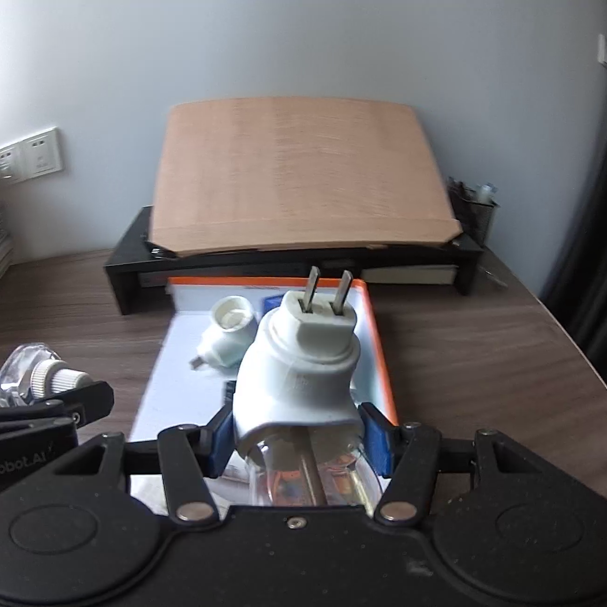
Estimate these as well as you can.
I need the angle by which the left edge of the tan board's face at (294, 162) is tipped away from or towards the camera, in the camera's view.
5° towards the camera
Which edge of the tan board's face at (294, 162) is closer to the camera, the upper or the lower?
The lower edge
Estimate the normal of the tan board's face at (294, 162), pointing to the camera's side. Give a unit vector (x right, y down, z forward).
[0.09, -0.30, -0.95]
